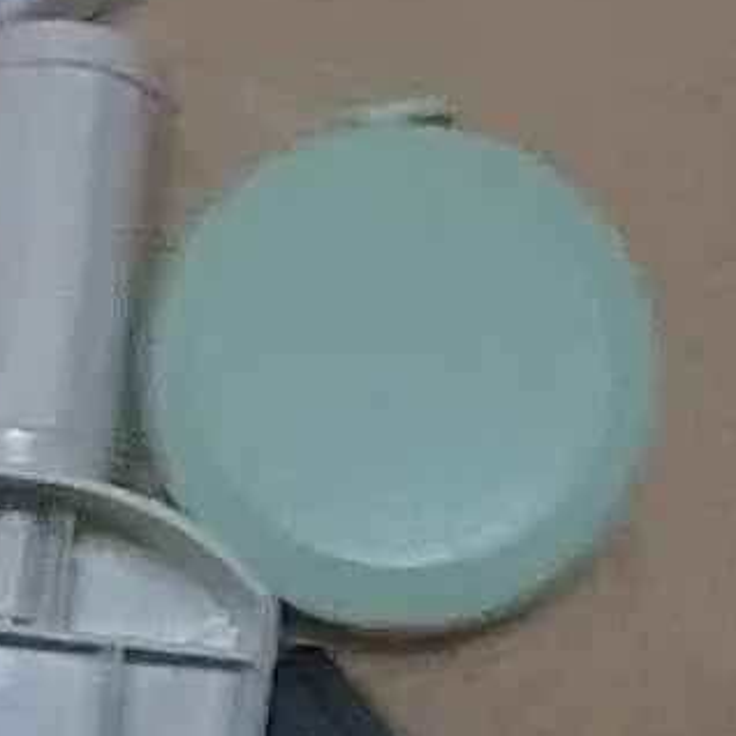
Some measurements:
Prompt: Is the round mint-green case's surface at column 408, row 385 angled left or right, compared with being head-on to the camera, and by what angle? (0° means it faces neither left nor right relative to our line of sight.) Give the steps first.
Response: Normal (right, down, forward): (-0.02, -0.24, -0.97)
Result: 0°

